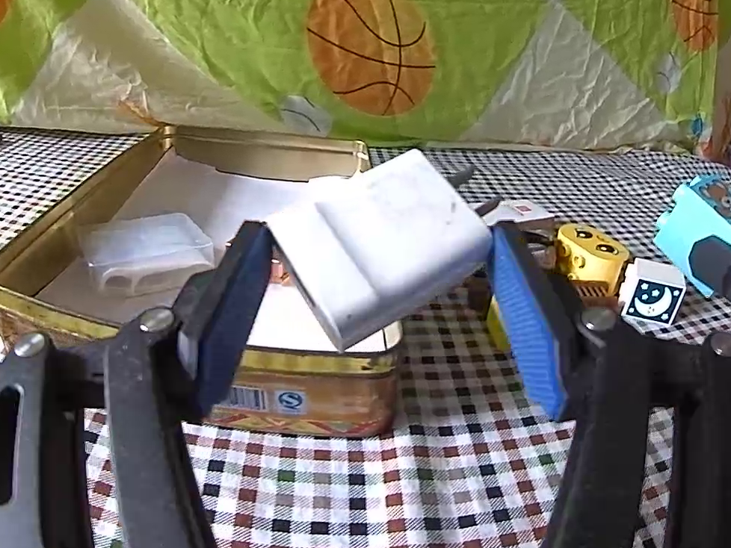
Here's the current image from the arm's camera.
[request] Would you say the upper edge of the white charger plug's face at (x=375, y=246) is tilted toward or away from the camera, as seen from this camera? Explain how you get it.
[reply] Normal (right, down, forward): x=0.06, y=-0.41, z=-0.91
Result: away
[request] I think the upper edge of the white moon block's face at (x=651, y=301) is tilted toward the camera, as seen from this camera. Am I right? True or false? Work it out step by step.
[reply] Normal (right, down, forward): x=-0.49, y=0.39, z=-0.78
Result: true
